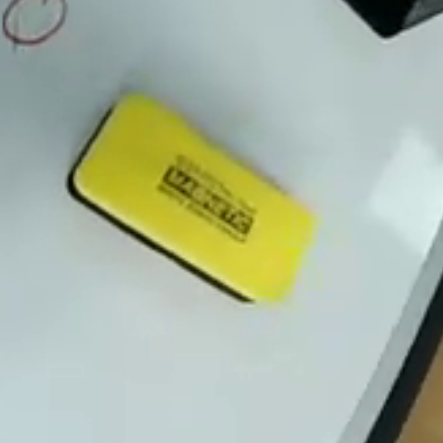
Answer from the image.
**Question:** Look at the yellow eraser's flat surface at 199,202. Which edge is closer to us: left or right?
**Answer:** Left.

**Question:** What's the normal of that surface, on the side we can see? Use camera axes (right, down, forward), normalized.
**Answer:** [0.43, -0.07, -0.90]

